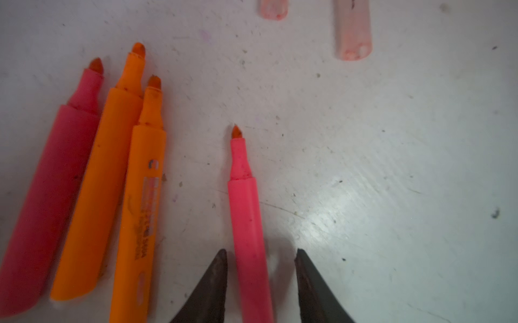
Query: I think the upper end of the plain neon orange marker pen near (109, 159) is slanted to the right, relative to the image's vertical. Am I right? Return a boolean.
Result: true
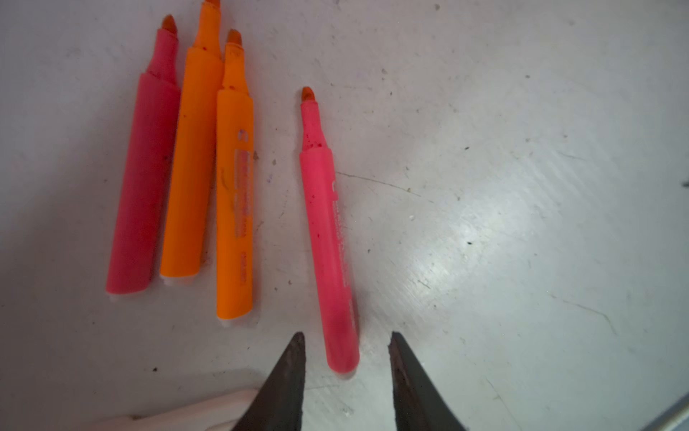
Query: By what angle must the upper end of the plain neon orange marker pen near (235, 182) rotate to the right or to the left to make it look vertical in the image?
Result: 0°
